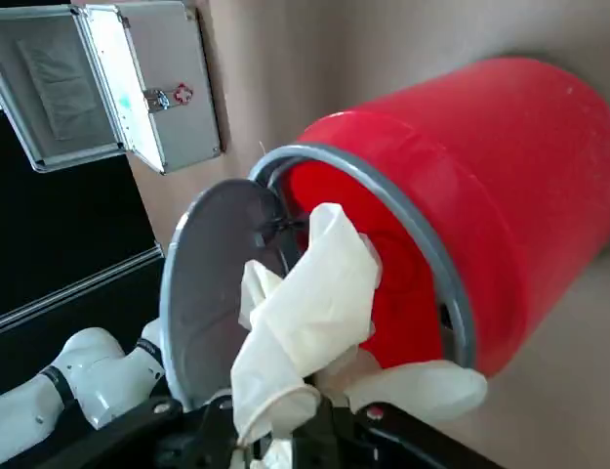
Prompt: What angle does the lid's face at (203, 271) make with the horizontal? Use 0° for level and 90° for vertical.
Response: 55 degrees

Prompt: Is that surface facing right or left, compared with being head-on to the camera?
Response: right

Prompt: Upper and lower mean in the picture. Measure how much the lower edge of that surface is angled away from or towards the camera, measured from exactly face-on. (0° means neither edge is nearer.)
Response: 0 degrees

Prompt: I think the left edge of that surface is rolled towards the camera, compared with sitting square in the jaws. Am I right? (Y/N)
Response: Y

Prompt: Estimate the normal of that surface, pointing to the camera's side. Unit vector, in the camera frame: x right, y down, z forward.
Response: x=0.95, y=-0.04, z=-0.30

